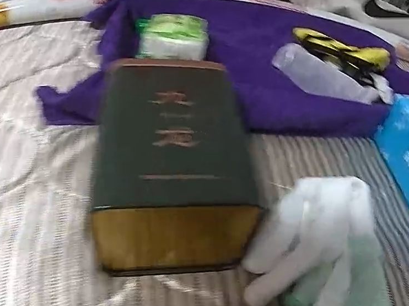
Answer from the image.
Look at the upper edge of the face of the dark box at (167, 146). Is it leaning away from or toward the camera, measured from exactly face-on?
Away.

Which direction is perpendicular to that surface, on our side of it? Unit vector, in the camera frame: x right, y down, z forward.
[0.14, -0.71, -0.70]

